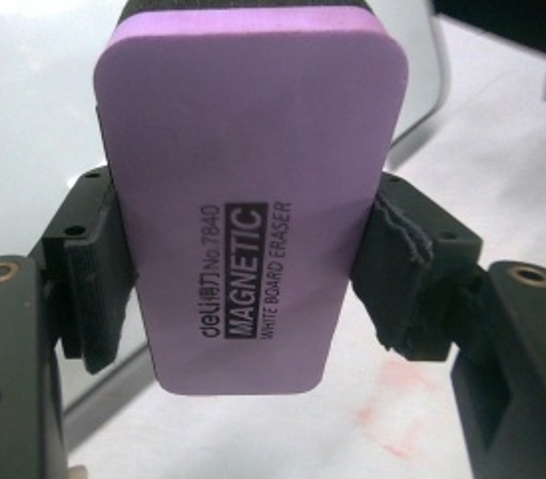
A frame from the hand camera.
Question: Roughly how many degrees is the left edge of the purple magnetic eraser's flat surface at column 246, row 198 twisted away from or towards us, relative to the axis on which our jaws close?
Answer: 1 degree away

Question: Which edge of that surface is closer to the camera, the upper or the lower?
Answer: upper

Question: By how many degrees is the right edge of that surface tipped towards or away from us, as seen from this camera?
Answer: 3 degrees away

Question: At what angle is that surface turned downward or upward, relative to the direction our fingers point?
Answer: 19 degrees down

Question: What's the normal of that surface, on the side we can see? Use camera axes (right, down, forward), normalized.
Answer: (0.09, 0.59, -0.80)

